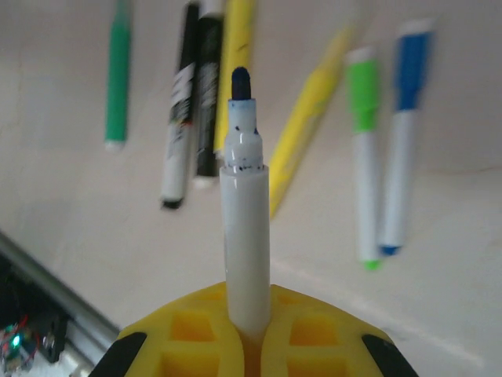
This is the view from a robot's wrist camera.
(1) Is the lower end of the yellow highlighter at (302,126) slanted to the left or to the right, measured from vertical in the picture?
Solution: Left.
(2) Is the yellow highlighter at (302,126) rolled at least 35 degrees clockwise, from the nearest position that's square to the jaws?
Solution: No.
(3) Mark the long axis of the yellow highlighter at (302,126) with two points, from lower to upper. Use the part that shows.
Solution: (264,214) and (345,24)
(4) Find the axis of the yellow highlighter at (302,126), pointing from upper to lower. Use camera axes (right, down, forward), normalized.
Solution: [-0.36, 0.89, 0.28]
